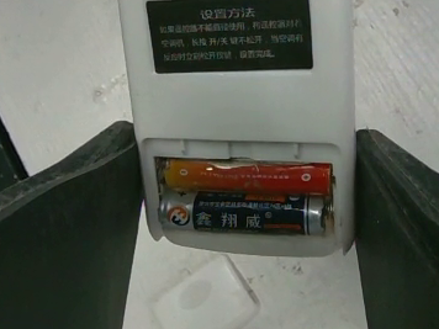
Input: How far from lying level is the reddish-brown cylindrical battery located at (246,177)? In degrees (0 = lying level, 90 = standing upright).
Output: 5°
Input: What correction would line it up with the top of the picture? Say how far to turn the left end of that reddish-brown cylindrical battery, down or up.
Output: Turn it 2° down
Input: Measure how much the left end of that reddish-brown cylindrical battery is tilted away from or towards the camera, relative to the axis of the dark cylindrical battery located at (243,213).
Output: 0°
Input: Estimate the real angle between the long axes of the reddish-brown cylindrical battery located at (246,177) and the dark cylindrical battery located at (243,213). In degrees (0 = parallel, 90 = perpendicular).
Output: 1°
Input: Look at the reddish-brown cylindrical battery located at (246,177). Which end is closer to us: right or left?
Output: The right end
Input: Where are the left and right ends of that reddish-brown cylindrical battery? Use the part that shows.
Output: (160,173) and (332,181)
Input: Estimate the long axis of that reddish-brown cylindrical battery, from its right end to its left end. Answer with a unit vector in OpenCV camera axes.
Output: (-0.96, -0.04, 0.29)
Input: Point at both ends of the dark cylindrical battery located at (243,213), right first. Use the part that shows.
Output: (326,217) and (159,209)
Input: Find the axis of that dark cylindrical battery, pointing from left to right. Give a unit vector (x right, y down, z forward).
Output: (0.96, 0.03, -0.29)
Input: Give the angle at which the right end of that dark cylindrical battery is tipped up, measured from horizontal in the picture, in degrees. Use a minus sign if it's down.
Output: -3
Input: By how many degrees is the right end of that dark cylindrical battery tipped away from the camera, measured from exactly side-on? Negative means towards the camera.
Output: -14
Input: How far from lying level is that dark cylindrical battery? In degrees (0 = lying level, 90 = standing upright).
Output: 4°
